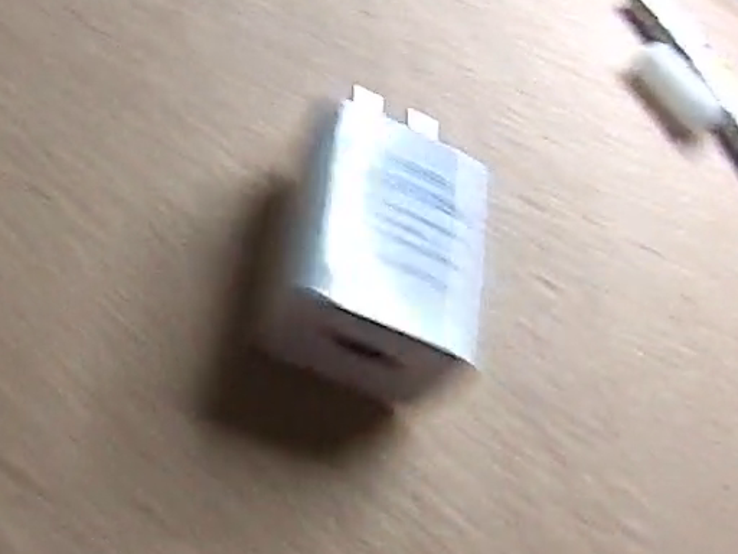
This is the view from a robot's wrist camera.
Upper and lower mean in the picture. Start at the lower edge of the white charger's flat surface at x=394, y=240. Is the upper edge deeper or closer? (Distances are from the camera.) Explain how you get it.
Normal (right, down, forward): [0.42, -0.46, -0.78]
Result: Deeper
